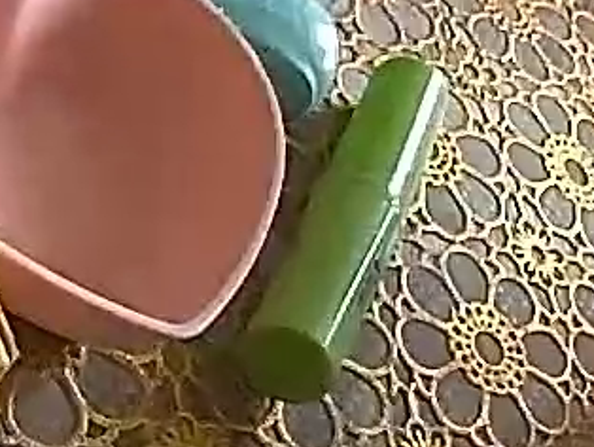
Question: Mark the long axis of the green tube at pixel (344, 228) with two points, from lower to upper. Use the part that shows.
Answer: (268, 400) and (414, 53)

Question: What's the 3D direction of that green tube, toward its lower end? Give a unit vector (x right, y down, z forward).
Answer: (-0.29, 0.61, -0.73)

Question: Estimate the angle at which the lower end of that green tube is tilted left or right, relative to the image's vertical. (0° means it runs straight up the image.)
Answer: Left by 23 degrees

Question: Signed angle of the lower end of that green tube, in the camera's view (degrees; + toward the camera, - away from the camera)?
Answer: 49

